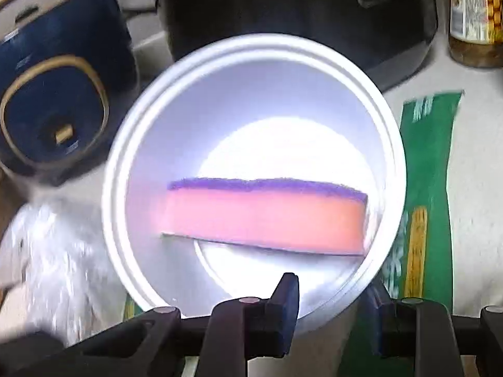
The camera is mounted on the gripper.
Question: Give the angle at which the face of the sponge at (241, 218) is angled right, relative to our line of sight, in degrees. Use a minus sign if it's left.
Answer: -33

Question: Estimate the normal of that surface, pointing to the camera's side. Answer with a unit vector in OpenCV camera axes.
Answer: x=-0.52, y=-0.18, z=-0.84

